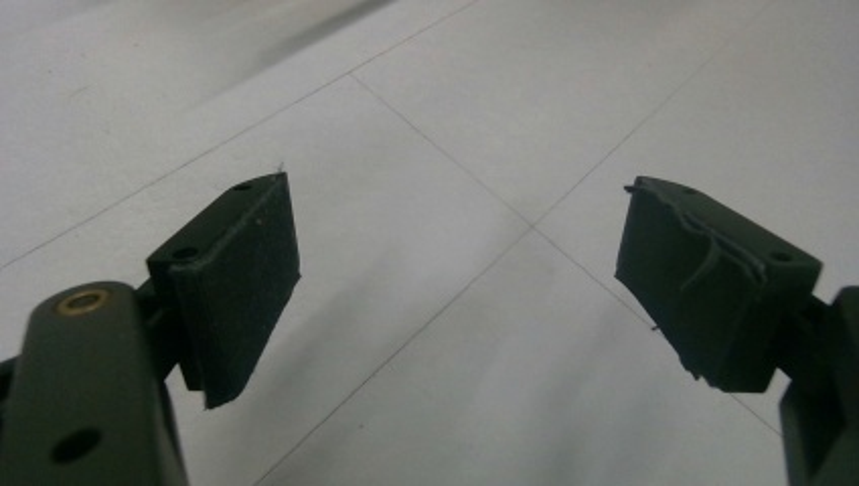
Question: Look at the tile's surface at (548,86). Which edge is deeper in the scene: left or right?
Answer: right

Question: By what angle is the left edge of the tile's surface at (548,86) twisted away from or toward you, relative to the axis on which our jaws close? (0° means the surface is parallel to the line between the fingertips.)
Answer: 4 degrees toward

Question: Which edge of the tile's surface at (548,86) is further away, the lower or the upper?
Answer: upper

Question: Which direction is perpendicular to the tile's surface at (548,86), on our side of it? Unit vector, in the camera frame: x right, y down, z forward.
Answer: (0.07, -0.47, -0.88)

